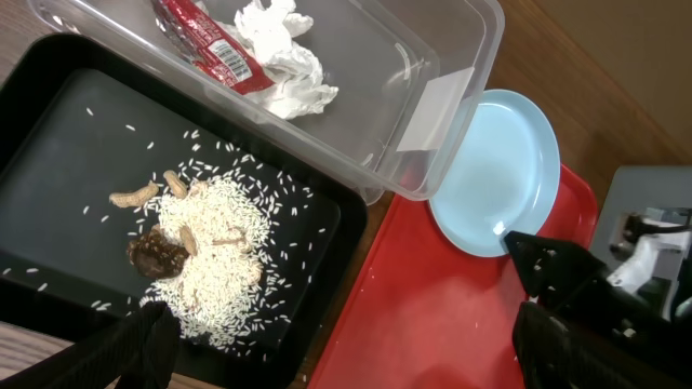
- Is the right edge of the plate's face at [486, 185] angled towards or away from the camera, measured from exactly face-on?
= Away from the camera
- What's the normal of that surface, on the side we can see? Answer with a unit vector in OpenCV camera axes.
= x=0.36, y=0.01, z=-0.93
